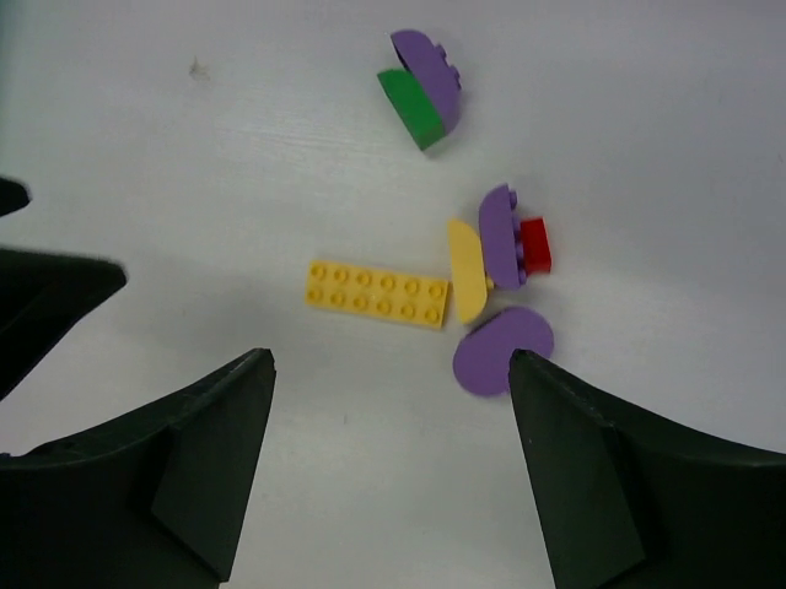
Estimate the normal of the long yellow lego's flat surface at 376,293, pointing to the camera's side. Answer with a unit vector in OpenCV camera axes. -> x=-0.20, y=0.04, z=-0.98
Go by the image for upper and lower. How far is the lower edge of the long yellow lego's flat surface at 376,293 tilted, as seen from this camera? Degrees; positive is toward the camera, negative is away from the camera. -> -2
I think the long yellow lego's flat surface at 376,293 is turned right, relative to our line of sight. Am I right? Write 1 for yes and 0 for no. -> 0
